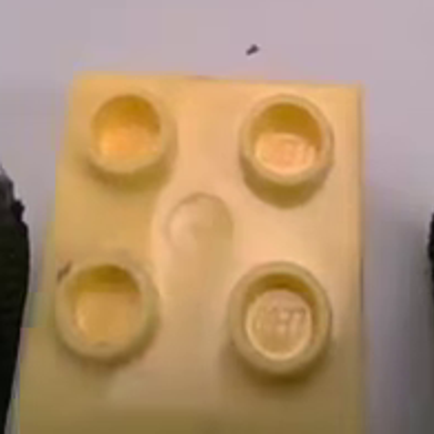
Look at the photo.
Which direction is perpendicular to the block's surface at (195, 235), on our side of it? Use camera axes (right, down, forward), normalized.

(-0.06, -0.18, -0.98)

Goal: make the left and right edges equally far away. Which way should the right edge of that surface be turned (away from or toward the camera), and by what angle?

turn it away from the camera by 5°

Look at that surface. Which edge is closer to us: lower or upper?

the lower edge

